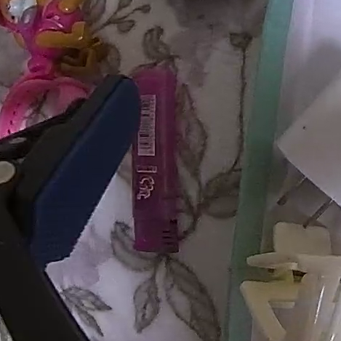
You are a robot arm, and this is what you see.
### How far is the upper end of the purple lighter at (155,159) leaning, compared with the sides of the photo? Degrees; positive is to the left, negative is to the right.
-1

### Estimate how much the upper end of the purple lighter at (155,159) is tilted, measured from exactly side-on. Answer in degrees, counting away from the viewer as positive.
4

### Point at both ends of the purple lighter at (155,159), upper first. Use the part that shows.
(159,66) and (157,252)

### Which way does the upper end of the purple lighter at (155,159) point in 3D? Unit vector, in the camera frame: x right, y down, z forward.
(0.03, -1.00, 0.05)

